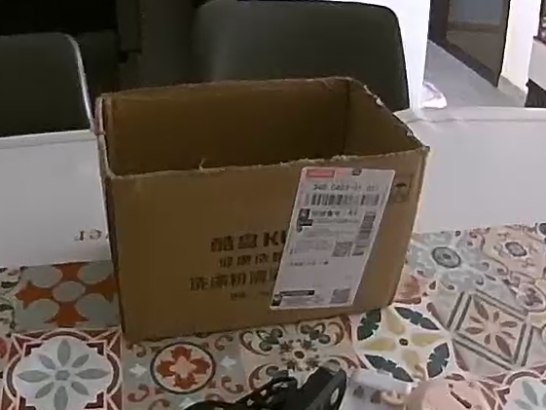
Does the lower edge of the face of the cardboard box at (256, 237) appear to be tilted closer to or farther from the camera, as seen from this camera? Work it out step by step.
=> Normal (right, down, forward): [0.27, 0.54, -0.80]
Result: Farther from the camera.
